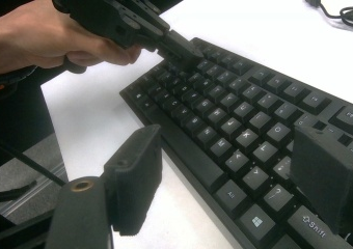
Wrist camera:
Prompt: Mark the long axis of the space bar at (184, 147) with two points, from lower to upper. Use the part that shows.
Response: (219, 187) and (150, 108)

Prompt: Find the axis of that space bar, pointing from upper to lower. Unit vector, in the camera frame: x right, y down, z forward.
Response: (0.46, 0.49, -0.74)

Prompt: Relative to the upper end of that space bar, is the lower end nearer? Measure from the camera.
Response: Yep.

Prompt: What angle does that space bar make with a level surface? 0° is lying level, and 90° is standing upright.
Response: 1°.

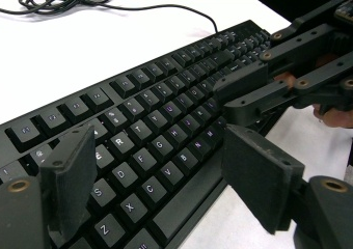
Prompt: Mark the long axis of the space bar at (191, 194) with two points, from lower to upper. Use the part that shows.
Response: (155, 238) and (226, 153)

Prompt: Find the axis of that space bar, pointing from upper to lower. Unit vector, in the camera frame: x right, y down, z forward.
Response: (-0.57, 0.47, -0.68)

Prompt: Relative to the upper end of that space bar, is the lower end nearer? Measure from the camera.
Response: Yep.

